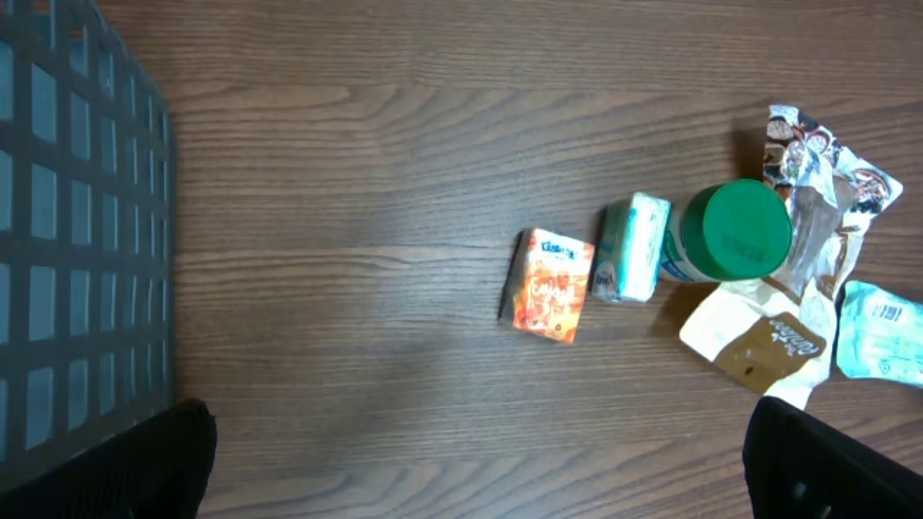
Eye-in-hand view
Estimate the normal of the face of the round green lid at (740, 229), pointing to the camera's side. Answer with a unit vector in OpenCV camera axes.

x=0.15, y=-0.06, z=-0.99

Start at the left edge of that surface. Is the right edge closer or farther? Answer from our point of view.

farther

